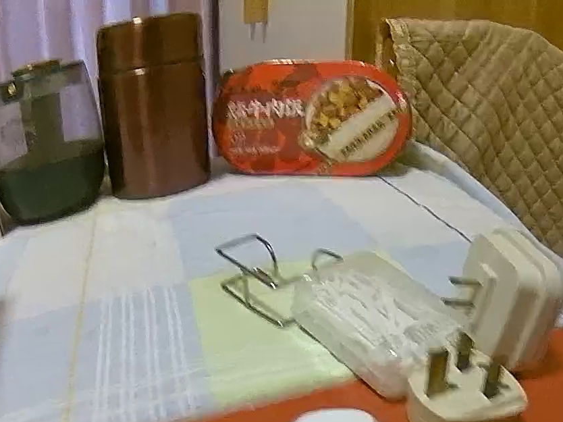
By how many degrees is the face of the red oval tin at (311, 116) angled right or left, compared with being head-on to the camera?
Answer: left by 6°
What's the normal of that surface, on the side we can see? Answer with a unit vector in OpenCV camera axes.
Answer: [-0.15, 0.08, -0.99]
